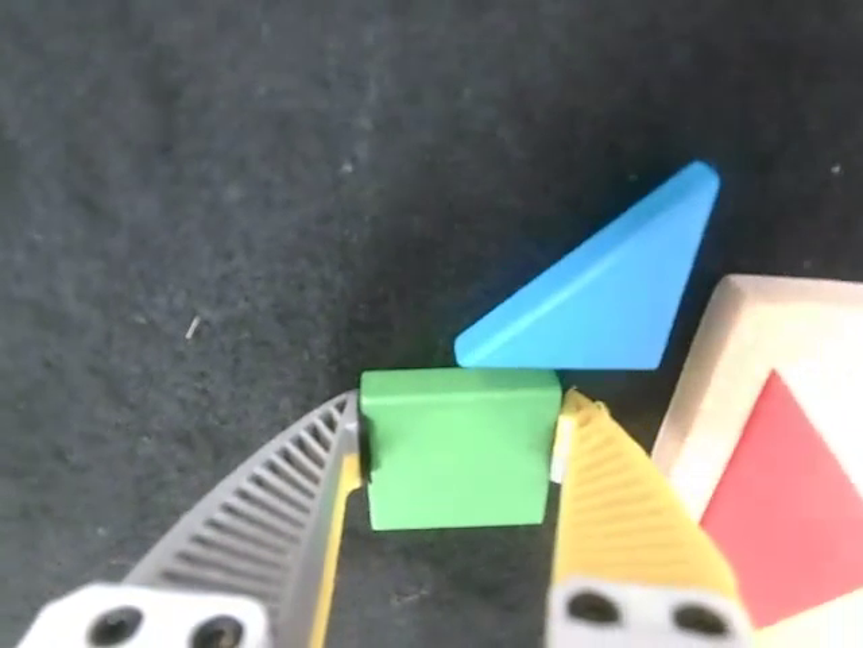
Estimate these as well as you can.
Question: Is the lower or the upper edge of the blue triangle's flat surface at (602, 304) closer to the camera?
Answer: upper

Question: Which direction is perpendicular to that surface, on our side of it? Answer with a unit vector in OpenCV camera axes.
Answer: x=-0.01, y=0.56, z=-0.83

